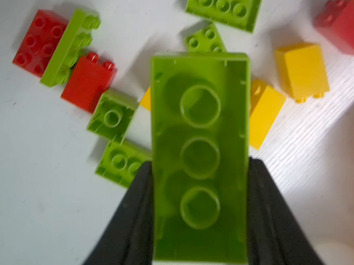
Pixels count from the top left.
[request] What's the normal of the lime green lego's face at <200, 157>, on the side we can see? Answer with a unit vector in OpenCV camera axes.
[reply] [-0.13, 0.41, -0.90]
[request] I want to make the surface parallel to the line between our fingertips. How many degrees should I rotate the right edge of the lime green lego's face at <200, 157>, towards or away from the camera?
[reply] turn it 3° away from the camera
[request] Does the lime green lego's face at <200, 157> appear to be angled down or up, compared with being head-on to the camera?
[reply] down
